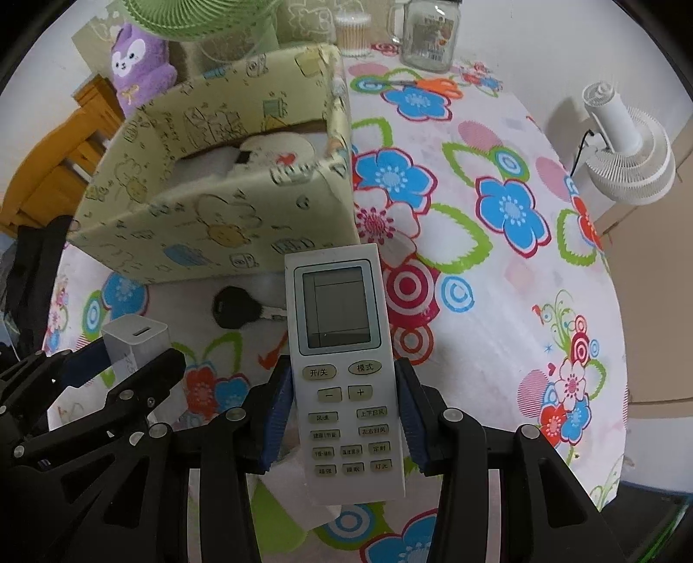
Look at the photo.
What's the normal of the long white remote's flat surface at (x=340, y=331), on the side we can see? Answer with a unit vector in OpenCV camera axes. x=-0.06, y=-0.29, z=-0.95
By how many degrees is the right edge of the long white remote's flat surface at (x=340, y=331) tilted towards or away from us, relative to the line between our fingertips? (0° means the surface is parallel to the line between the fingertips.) 4° towards
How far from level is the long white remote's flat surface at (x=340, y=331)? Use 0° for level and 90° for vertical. 2°
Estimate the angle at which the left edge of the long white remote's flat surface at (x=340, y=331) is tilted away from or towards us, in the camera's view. 5° away
